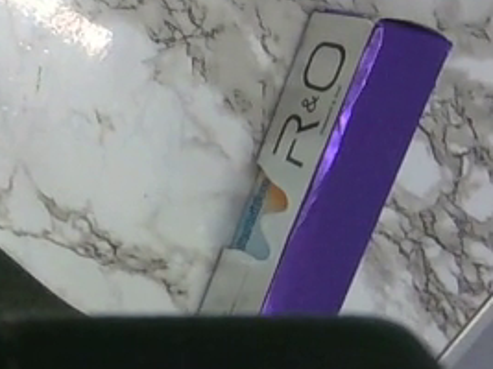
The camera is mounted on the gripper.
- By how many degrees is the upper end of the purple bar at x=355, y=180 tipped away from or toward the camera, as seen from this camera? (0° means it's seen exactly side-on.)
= Toward the camera by 7 degrees.
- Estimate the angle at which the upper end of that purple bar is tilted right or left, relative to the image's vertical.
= Right by 22 degrees.
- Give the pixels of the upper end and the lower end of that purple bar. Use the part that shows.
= x=416, y=25 and x=294, y=328
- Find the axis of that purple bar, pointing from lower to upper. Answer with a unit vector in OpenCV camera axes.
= x=0.34, y=-0.93, z=-0.16
